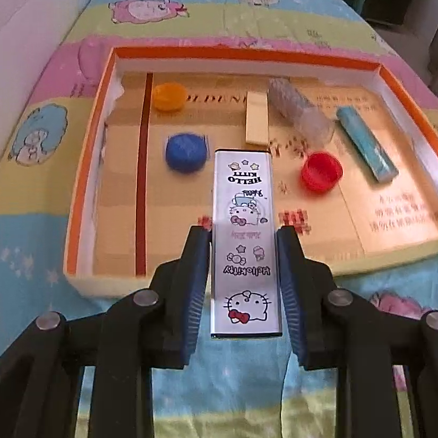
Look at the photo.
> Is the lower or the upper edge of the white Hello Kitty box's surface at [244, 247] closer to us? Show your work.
Normal (right, down, forward): [0.06, -0.37, -0.93]
Result: the lower edge
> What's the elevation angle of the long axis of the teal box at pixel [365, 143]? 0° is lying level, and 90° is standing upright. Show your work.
Ends: upper [339, 107]; lower [390, 181]
Axis, lower to upper (right, down, forward): [-0.29, -0.85, 0.44]
Up: [0.09, -0.53, -0.84]
Result: 3 degrees
